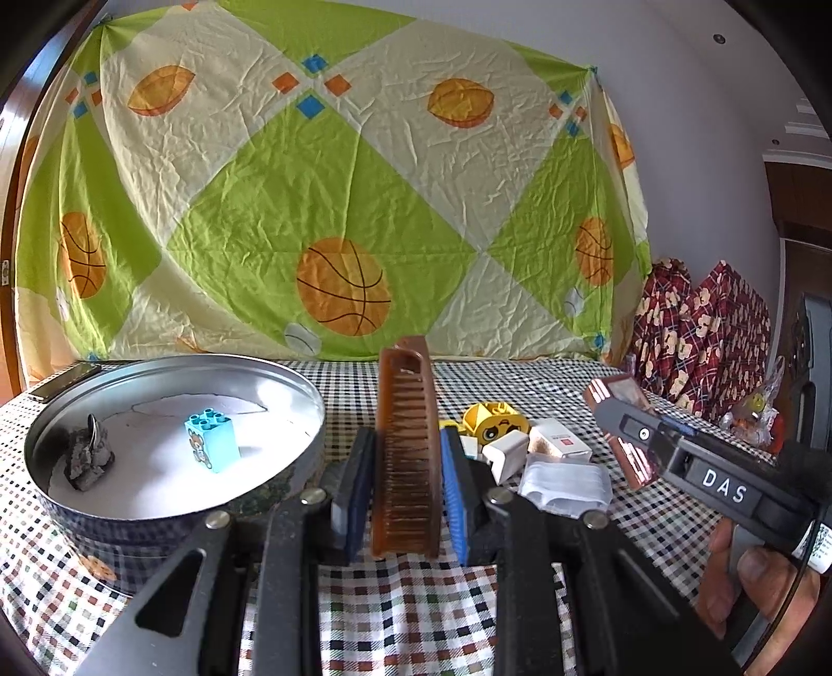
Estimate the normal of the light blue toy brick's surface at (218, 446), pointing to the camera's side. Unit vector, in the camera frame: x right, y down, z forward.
x=0.92, y=0.07, z=-0.37
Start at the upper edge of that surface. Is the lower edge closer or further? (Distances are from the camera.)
further
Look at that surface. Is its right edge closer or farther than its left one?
farther
